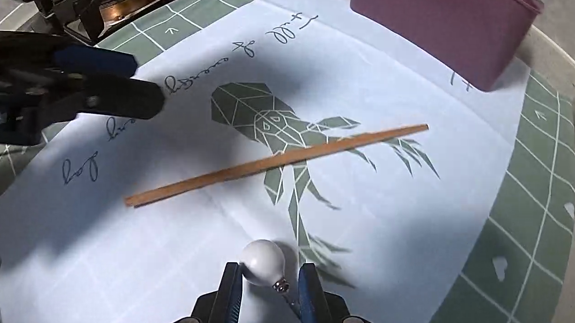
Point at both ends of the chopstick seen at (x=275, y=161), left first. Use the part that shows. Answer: (x=125, y=205) and (x=427, y=125)
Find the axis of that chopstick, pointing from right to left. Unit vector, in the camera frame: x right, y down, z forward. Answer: (-0.95, 0.25, -0.16)
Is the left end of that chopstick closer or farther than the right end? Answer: closer
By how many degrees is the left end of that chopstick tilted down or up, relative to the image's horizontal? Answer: down by 15°
